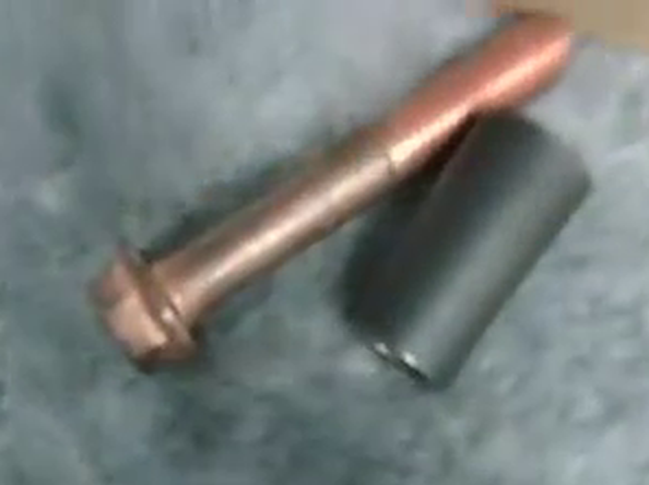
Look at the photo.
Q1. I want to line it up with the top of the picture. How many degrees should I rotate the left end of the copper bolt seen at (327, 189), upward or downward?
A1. turn it upward by 35°

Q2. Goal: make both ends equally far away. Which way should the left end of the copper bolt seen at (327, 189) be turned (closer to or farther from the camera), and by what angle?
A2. turn it farther from the camera by 12°

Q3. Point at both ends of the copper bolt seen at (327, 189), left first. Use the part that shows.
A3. (114, 337) and (566, 22)

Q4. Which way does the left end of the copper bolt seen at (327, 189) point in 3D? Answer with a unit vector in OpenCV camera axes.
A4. (-0.82, 0.55, -0.17)

